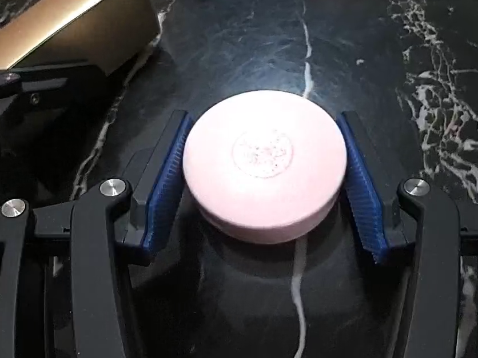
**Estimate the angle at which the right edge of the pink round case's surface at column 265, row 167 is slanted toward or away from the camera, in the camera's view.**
toward by 4°

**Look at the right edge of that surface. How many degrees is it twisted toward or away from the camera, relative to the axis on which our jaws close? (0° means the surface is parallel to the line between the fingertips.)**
toward by 4°

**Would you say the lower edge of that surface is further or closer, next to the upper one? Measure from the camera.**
closer

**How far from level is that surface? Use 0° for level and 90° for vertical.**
4°

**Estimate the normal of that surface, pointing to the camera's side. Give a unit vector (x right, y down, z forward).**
x=-0.12, y=-0.40, z=-0.91

